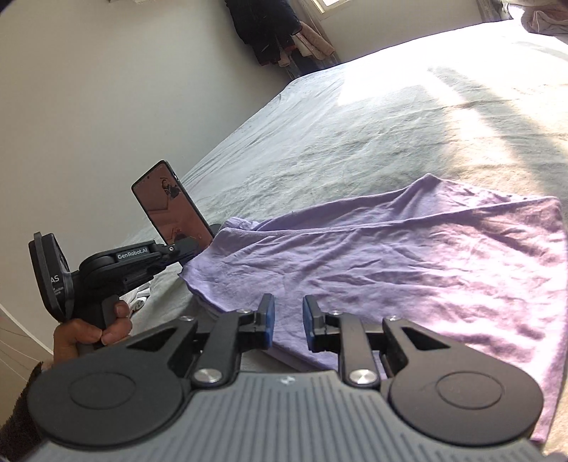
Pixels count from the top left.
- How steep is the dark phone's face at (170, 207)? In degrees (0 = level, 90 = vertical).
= 72 degrees
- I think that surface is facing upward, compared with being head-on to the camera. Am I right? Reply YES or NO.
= NO
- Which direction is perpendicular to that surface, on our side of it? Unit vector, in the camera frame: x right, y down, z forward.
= [0.03, 0.24, -0.97]
